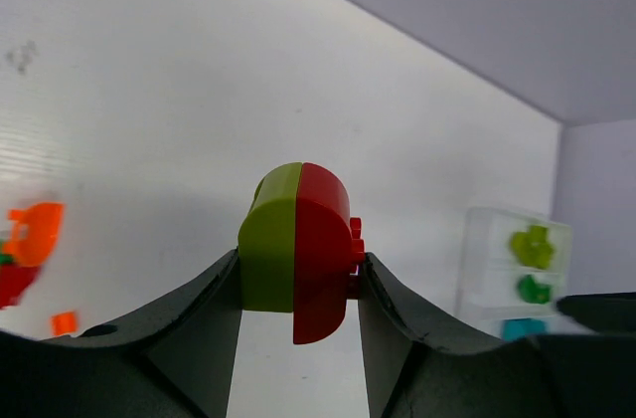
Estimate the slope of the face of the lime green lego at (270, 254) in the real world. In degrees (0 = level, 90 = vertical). 41°
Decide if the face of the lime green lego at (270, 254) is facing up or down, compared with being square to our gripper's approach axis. up
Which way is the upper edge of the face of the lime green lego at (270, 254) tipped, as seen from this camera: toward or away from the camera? toward
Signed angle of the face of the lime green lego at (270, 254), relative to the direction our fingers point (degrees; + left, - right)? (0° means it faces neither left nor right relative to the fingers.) 1
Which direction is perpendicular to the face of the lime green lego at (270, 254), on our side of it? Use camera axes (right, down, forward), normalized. (-0.02, 0.41, -0.91)
